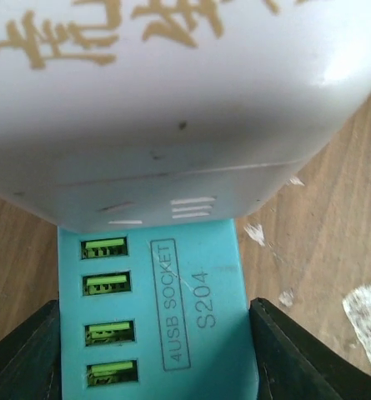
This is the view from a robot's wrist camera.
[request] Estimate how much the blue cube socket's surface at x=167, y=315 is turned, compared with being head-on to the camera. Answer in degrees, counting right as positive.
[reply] 4
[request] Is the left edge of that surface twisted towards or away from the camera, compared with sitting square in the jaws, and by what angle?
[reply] 3° towards
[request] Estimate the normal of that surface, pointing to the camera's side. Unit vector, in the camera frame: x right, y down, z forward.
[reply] [0.12, -0.23, -0.97]
